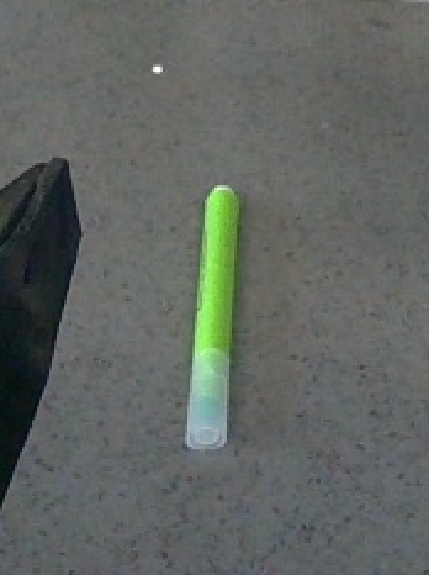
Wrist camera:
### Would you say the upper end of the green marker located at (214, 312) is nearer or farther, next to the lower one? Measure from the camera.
farther

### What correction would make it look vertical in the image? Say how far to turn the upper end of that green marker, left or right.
turn it left by 4 degrees

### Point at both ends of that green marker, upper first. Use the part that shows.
(223, 186) and (204, 448)

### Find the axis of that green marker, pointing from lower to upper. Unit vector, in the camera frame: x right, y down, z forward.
[0.04, -0.75, 0.66]

